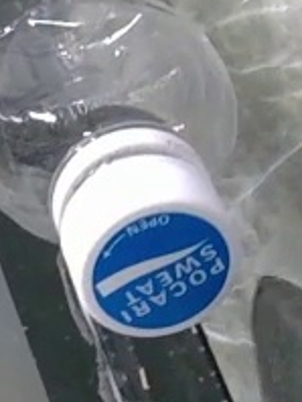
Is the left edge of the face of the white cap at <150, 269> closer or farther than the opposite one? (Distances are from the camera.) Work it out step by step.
Normal (right, down, forward): (0.20, 0.47, -0.86)
Result: closer
